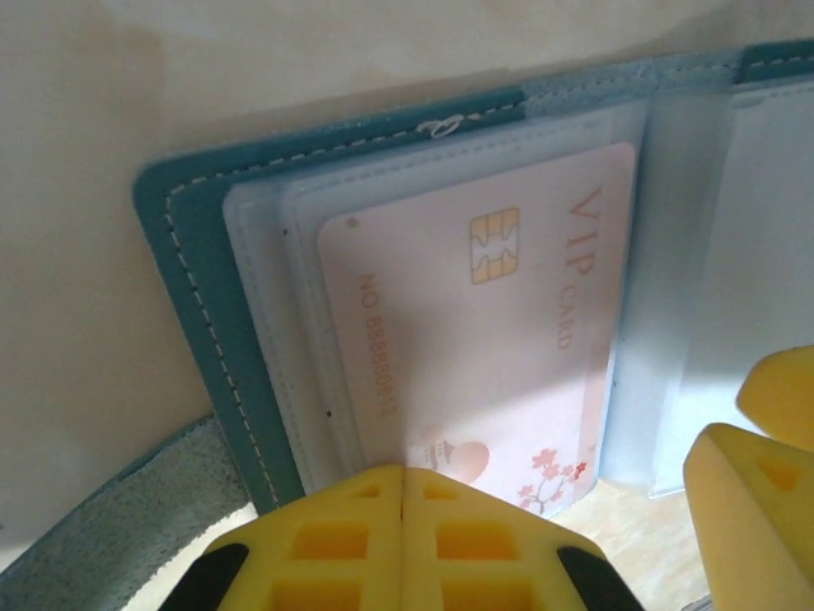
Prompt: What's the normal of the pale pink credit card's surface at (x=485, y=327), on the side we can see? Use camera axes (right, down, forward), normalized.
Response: (0.40, 0.43, -0.81)

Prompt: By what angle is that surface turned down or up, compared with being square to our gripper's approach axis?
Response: 3 degrees down

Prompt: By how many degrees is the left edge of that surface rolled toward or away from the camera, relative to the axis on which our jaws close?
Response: 23 degrees toward the camera

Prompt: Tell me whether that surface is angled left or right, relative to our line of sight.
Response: Right

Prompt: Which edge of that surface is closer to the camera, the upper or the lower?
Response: The upper edge

